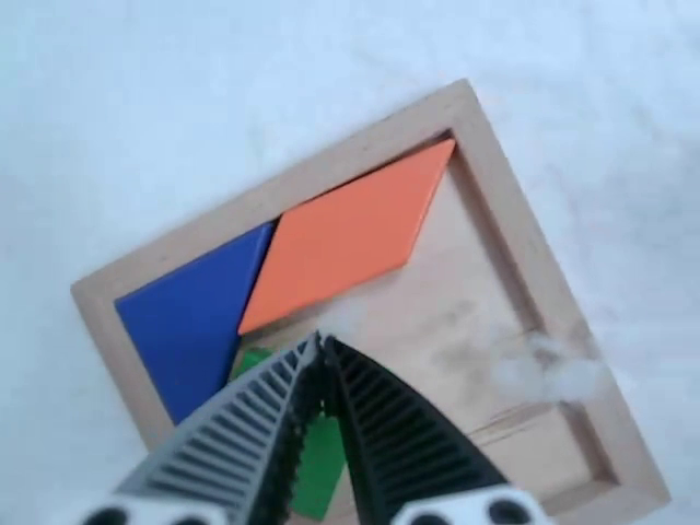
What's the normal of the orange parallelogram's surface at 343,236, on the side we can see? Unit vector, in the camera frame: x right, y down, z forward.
(-0.13, -0.04, -0.99)
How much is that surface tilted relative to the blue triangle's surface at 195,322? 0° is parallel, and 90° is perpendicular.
5 deg
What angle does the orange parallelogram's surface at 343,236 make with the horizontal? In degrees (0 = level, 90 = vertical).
7 deg
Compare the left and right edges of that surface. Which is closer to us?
right
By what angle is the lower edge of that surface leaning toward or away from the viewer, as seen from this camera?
toward by 5 deg
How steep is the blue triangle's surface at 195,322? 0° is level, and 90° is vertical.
3 deg
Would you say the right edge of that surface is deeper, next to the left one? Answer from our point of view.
no
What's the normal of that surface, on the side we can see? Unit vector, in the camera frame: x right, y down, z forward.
(-0.11, 0.04, -0.99)
